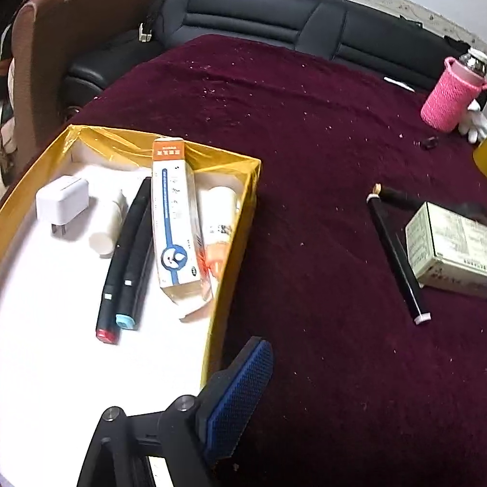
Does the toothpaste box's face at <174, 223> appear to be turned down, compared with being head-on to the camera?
no
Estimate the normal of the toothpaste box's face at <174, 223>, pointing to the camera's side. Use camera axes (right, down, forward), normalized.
(0.14, -0.47, -0.87)
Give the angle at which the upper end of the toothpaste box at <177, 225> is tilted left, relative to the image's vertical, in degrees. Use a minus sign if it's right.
9
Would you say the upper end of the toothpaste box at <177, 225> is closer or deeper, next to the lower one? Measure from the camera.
deeper
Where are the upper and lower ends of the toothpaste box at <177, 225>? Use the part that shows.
<169, 136> and <196, 313>
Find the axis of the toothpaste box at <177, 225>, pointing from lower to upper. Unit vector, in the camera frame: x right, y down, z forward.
(-0.27, -0.88, 0.40)
